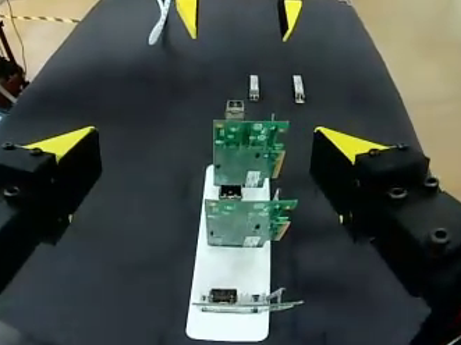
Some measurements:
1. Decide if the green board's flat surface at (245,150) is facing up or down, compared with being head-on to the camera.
Down
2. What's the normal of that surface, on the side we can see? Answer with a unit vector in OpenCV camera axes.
[-0.05, 0.86, -0.51]
